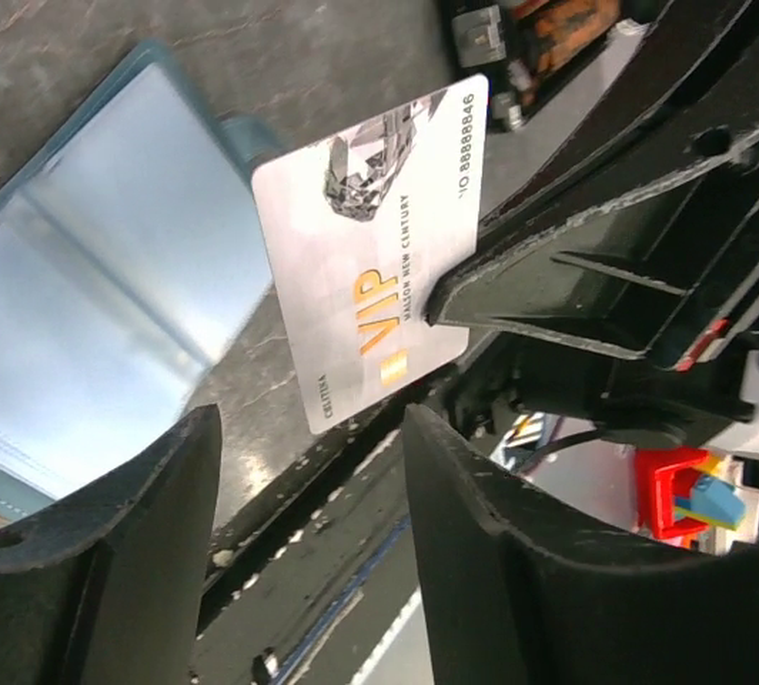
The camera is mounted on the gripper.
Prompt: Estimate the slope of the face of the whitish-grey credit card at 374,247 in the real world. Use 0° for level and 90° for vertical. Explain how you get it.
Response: Normal (right, down, forward): x=0.54, y=0.57, z=-0.61
Up: x=0.81, y=0.09, z=-0.58
Result: 32 degrees

